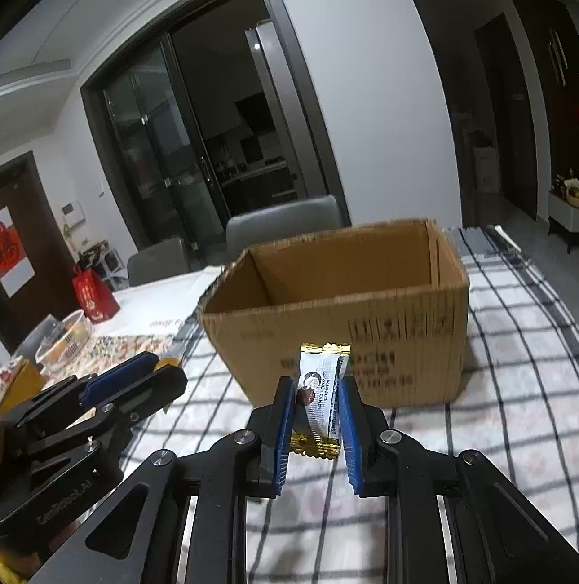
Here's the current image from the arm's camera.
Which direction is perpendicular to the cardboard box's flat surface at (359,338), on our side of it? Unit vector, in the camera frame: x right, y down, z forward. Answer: (-0.23, 0.57, -0.79)
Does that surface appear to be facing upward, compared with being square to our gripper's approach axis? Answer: No
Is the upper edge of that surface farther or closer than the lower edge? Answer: Closer
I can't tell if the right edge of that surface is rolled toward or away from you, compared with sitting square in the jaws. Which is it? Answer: Toward me
